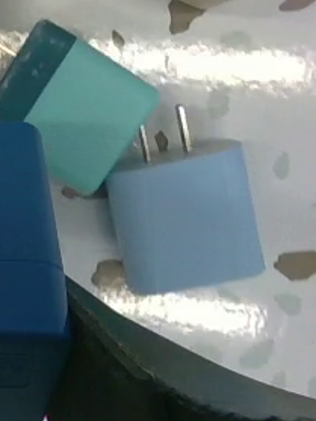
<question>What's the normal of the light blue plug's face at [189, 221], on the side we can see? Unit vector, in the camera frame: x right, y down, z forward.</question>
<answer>x=0.17, y=0.21, z=-0.96</answer>
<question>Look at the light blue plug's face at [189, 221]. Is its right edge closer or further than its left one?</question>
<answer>further</answer>
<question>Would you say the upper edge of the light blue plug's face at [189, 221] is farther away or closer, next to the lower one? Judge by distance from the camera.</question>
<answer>closer</answer>
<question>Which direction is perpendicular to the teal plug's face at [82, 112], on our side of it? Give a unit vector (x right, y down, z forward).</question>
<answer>x=0.19, y=0.24, z=-0.95</answer>
